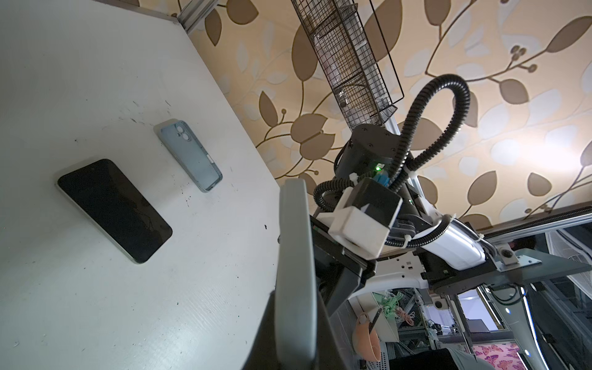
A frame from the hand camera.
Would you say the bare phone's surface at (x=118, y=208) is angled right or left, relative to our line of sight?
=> Right
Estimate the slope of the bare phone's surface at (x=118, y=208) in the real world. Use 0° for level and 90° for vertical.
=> 2 deg
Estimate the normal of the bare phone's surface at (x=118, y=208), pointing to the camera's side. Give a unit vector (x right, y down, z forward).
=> (0.84, -0.34, -0.42)
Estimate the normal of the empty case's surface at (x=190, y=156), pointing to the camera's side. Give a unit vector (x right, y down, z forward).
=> (0.84, -0.36, -0.40)
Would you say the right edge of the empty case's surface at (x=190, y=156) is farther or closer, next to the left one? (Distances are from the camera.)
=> Farther
